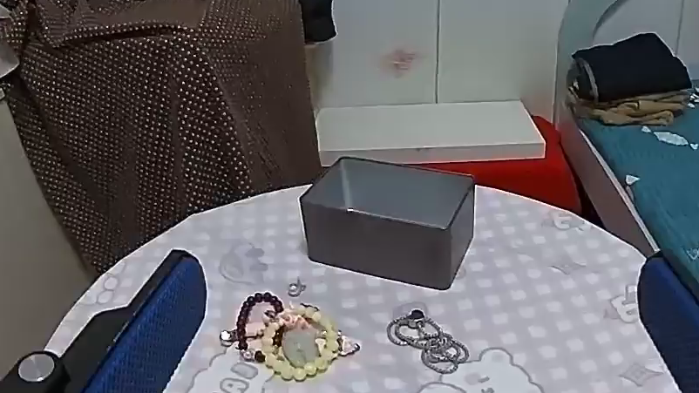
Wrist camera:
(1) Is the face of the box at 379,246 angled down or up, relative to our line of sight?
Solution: down
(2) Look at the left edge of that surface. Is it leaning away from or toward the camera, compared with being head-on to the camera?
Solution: away
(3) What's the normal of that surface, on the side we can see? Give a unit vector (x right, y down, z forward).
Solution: x=-0.44, y=0.46, z=-0.77
